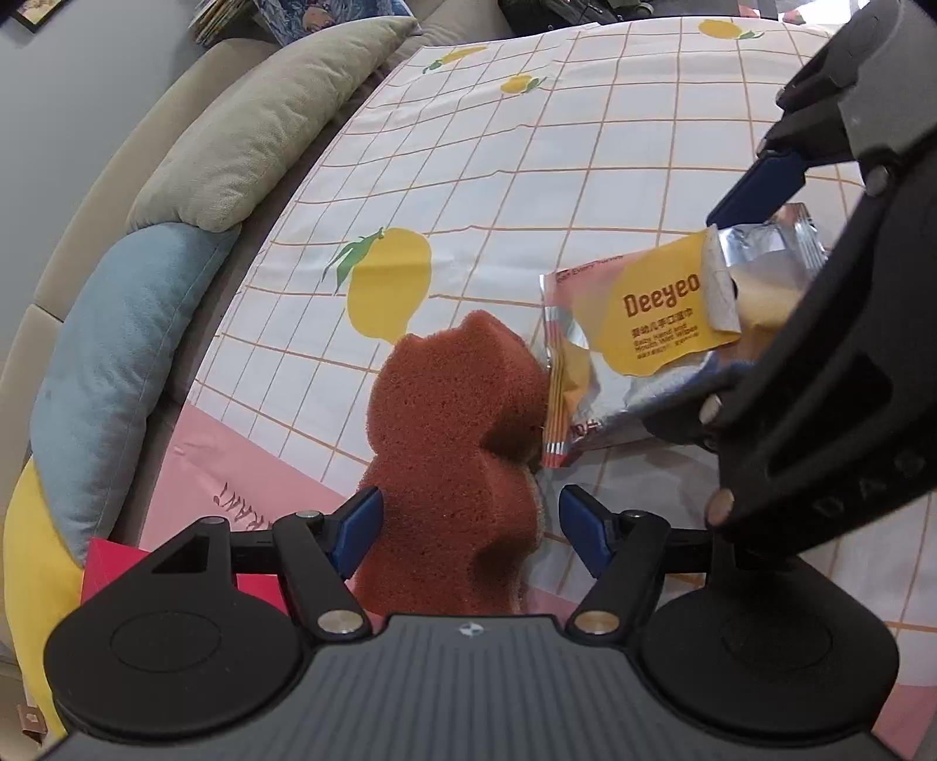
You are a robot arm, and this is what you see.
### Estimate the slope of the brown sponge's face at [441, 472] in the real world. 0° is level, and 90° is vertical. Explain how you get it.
Normal (right, down, forward): (-0.56, -0.34, -0.76)
Up: (-0.48, -0.39, -0.79)
Result: 5 deg

